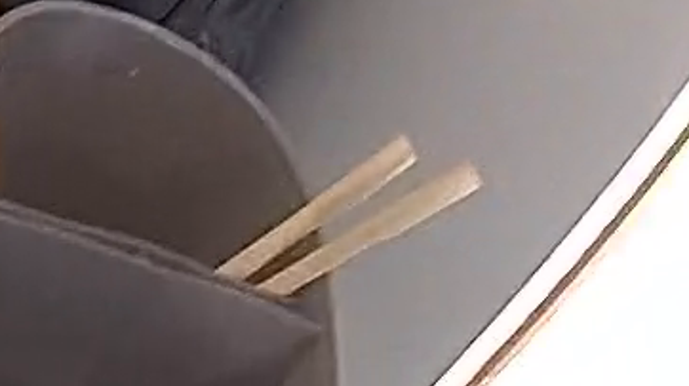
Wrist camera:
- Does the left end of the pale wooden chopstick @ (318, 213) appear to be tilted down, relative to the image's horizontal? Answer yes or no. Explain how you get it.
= Ends: left (222, 280); right (412, 146)
Result: yes
